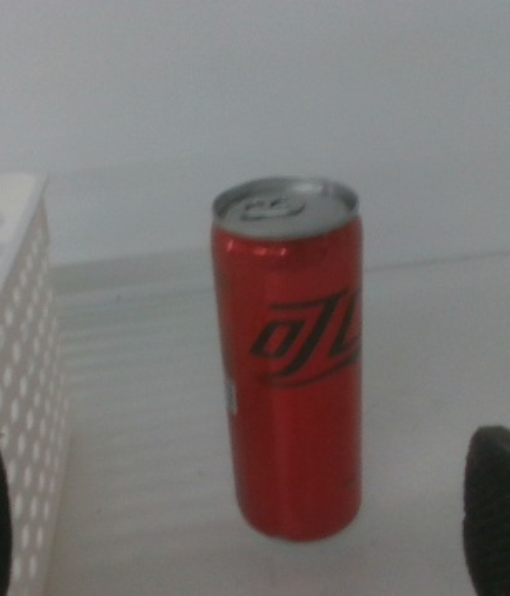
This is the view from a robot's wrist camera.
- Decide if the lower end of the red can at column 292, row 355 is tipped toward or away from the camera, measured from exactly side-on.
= away
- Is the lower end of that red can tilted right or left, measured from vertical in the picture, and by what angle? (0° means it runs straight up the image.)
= 3° right
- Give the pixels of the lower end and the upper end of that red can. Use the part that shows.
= column 301, row 540 and column 283, row 178
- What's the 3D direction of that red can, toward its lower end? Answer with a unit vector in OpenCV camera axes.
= (0.06, 0.88, 0.47)
